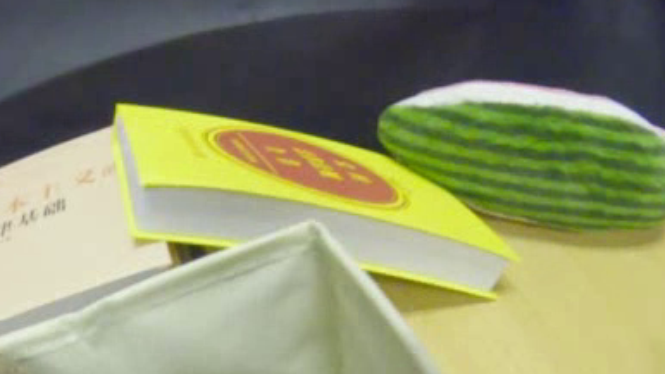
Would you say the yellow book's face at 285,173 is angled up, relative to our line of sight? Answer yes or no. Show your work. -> Normal (right, down, forward): (0.36, -0.88, -0.31)
Result: Yes
